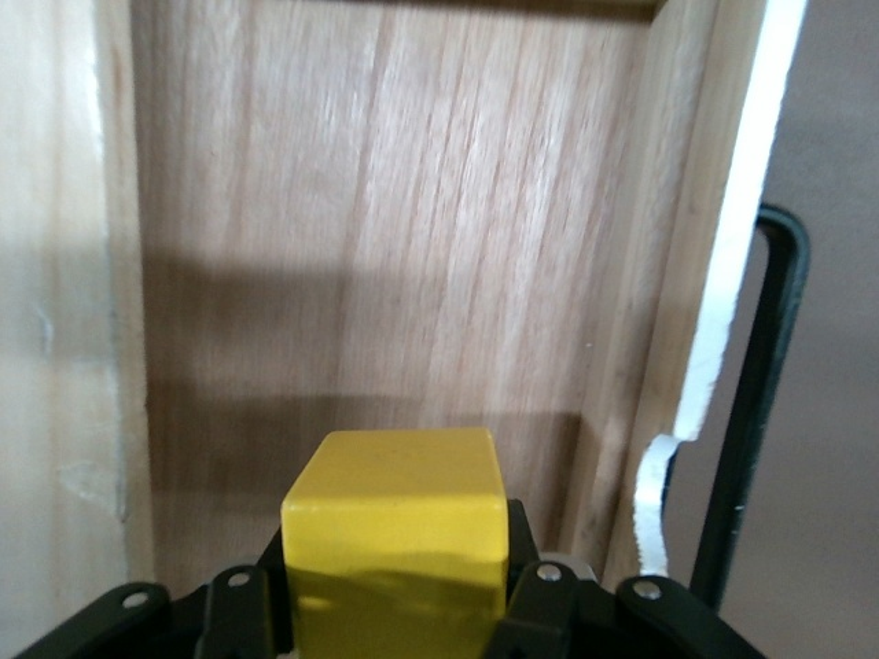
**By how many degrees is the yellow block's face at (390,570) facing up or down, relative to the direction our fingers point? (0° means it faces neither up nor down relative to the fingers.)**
1° down.

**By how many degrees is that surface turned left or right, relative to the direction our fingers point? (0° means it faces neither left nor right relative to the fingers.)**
2° left.

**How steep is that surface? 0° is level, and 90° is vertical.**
5°.

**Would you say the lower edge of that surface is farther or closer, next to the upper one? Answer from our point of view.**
Farther.

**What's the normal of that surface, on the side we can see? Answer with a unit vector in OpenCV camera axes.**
x=-0.04, y=0.13, z=-0.99

